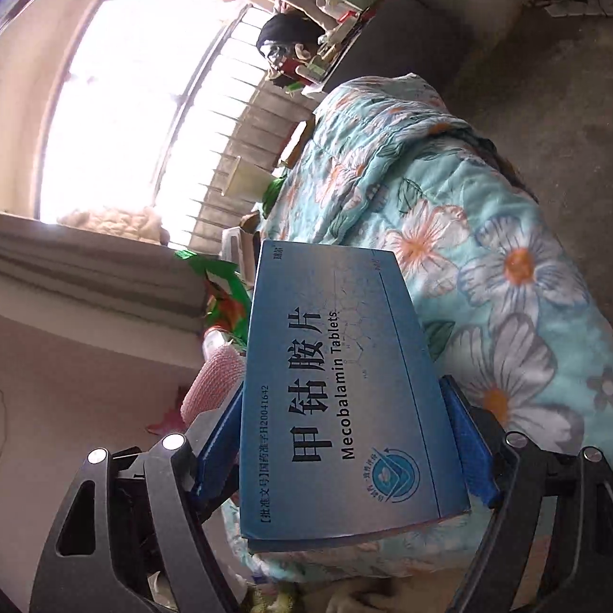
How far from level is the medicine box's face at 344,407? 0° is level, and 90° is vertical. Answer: 62 deg
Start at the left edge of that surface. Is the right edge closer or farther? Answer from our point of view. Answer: farther
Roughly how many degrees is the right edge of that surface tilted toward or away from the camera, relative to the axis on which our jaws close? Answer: 10 deg away from the camera
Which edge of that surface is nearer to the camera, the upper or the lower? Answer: the lower edge
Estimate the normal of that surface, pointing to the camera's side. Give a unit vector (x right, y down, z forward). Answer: x=0.09, y=-0.69, z=-0.71
